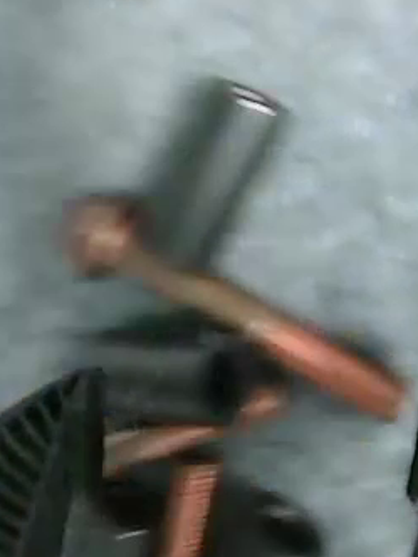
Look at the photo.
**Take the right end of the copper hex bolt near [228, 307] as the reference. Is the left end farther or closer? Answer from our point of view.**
farther

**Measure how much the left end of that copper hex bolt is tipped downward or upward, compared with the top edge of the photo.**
upward by 29 degrees

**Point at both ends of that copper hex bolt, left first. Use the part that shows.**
[65, 216] and [401, 404]

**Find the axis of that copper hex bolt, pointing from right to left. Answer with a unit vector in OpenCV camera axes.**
(-0.85, -0.47, 0.26)

